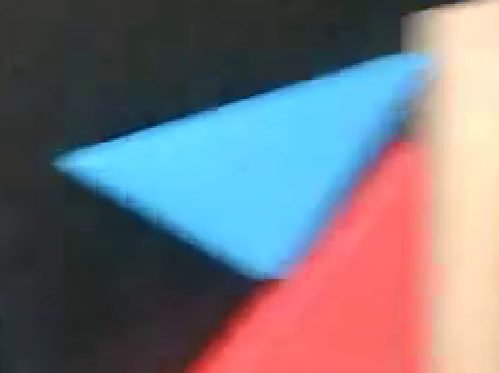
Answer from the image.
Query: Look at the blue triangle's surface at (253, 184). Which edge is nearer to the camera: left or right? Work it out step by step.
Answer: Normal (right, down, forward): x=0.15, y=0.24, z=-0.96
Result: Left.
